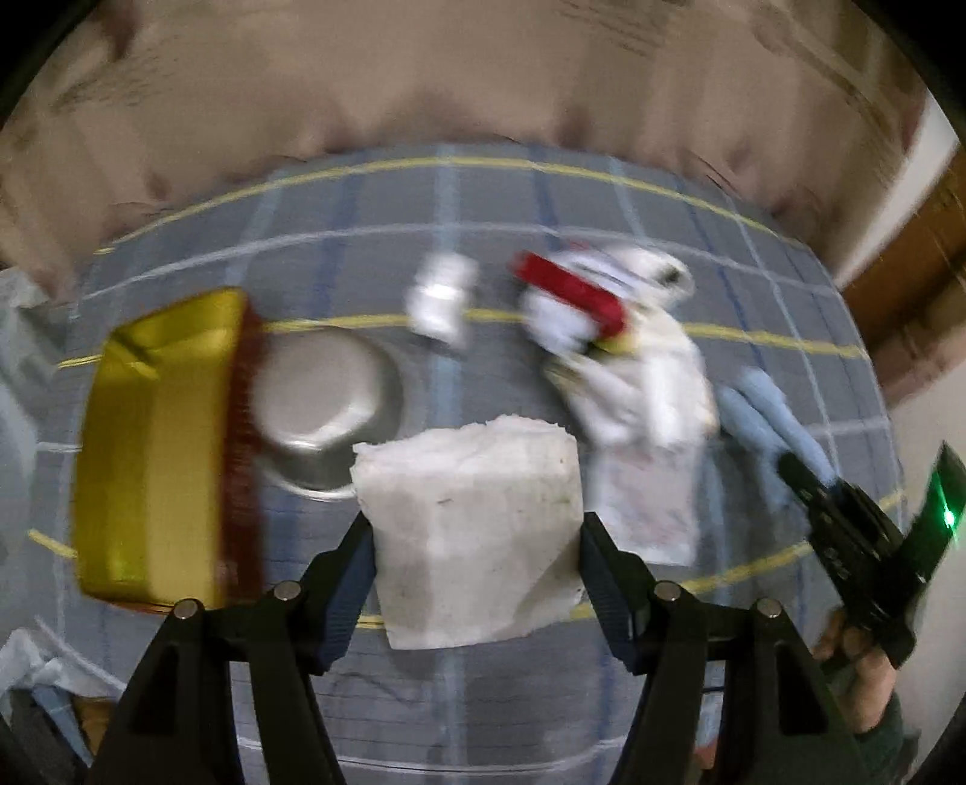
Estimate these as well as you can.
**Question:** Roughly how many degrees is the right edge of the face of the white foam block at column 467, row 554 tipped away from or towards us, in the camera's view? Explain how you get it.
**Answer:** Normal (right, down, forward): (0.12, -0.04, -0.99)
Result: 5 deg away from us

